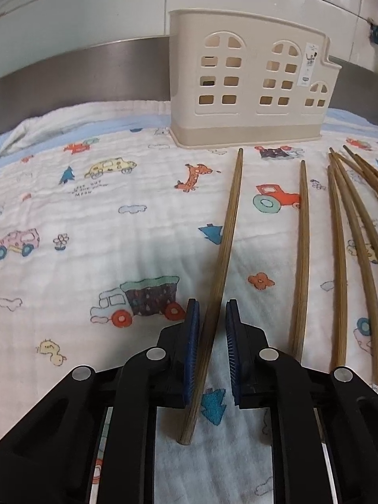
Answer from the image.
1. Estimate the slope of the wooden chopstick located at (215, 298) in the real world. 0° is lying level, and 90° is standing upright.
1 degree
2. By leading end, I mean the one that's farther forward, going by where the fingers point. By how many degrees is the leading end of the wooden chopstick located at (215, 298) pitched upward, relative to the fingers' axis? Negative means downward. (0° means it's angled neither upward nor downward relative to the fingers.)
37
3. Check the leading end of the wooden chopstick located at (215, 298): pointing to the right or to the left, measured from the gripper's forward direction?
right
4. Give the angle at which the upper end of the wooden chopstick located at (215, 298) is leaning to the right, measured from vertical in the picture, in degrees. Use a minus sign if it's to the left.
11
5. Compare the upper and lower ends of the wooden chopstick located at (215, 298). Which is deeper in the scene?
upper
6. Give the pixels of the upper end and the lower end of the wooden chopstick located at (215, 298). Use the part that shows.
(242, 148) and (185, 445)
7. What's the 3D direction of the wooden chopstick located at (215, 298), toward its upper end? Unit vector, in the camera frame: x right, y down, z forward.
(0.23, -0.79, 0.57)
